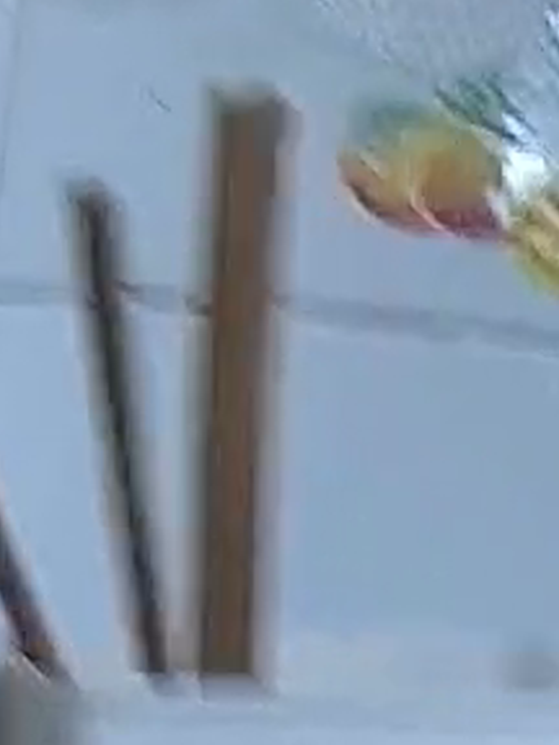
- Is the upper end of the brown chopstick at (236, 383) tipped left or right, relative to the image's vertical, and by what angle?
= 2° right.
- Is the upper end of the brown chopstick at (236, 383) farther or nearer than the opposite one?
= Nearer.
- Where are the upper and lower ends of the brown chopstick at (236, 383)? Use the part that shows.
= (251, 91) and (229, 679)
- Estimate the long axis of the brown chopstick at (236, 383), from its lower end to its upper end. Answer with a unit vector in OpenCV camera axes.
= x=0.03, y=-0.99, z=-0.17
